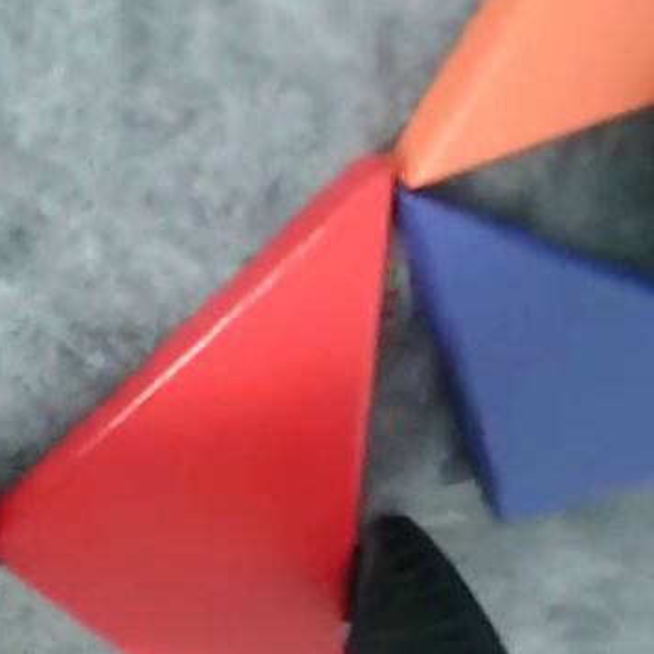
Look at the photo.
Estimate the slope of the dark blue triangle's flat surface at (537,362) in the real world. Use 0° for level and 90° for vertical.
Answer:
4 degrees.
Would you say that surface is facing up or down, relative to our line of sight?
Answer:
Down.
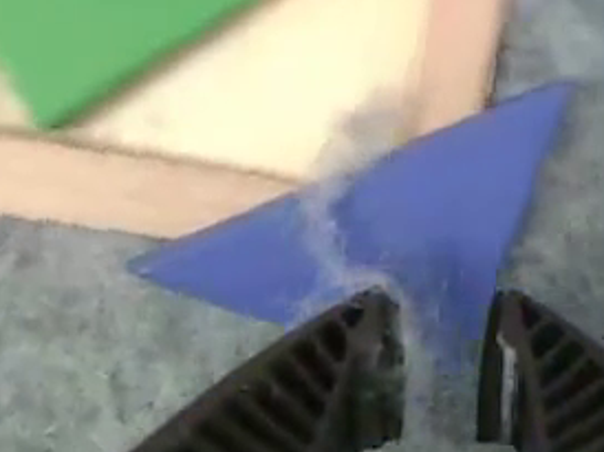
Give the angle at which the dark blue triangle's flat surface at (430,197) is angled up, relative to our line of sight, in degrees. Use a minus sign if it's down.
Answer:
0
